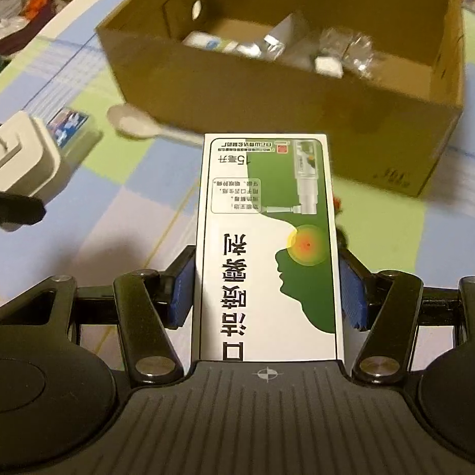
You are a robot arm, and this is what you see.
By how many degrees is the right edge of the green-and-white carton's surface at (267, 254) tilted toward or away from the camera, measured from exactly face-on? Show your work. Normal (right, down, forward): [-0.06, -0.38, -0.92]
Result: 0°
